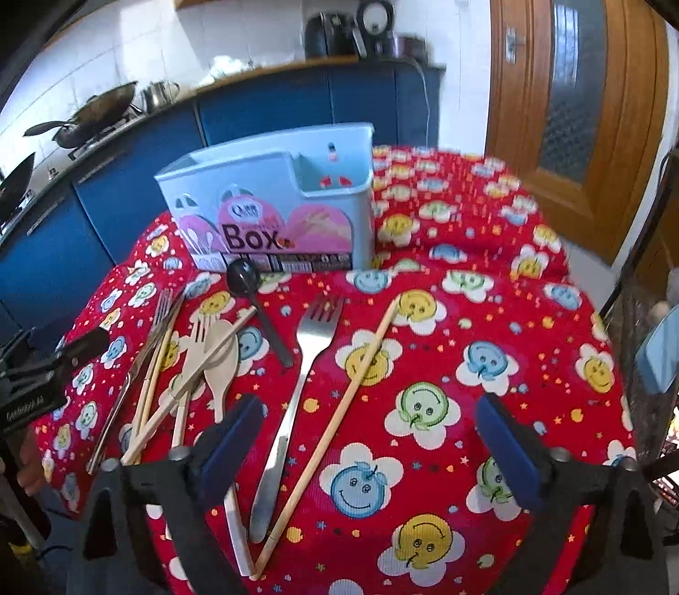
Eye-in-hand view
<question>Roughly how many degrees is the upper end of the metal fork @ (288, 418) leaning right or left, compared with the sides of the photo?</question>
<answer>right by 17°</answer>
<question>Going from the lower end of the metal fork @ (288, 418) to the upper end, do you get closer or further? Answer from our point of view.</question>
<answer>further</answer>
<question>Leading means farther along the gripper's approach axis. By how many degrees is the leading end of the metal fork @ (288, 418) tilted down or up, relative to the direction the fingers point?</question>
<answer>up by 38°</answer>
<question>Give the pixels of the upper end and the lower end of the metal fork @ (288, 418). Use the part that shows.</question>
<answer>(329, 293) and (255, 542)</answer>
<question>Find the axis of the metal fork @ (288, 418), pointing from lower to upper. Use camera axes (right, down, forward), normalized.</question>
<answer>(0.24, -0.74, 0.63)</answer>
